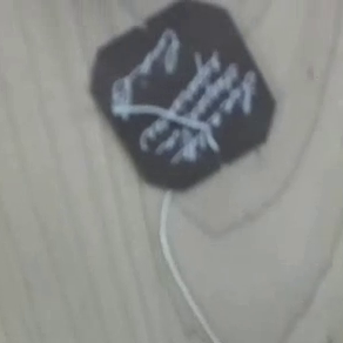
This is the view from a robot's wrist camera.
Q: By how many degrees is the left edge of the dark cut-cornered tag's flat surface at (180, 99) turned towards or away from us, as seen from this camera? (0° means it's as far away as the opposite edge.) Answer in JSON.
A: {"direction": "towards", "degrees": 4}
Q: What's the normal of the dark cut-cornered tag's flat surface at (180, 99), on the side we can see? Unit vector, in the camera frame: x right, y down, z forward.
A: [0.06, 0.05, -1.00]
